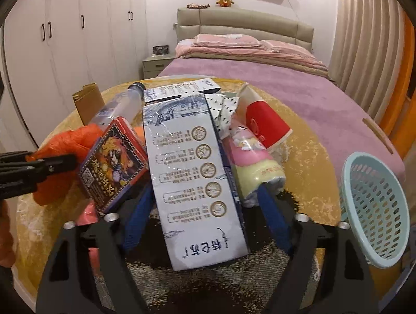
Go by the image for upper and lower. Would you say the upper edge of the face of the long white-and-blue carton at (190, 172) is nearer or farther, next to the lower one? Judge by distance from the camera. farther
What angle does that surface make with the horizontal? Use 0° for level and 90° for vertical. 27 deg
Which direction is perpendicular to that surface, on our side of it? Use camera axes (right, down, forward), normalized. [0.08, -0.25, -0.97]
